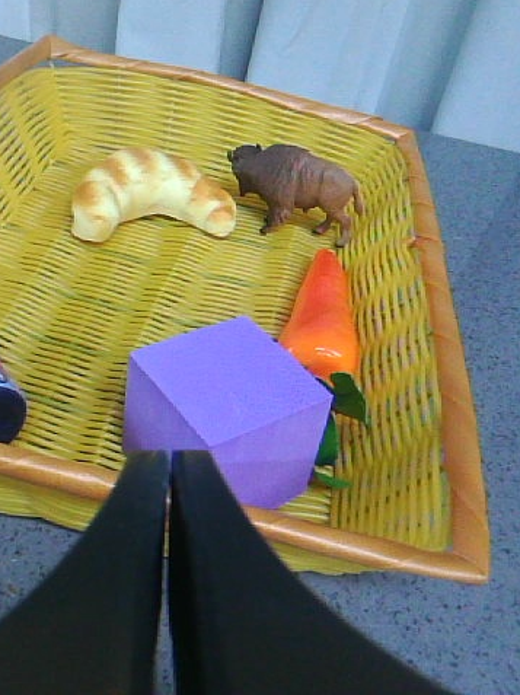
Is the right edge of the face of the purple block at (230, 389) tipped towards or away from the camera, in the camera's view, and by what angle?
10° away
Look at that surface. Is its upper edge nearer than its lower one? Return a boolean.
False
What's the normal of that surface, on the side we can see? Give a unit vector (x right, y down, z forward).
x=0.14, y=-0.76, z=-0.63
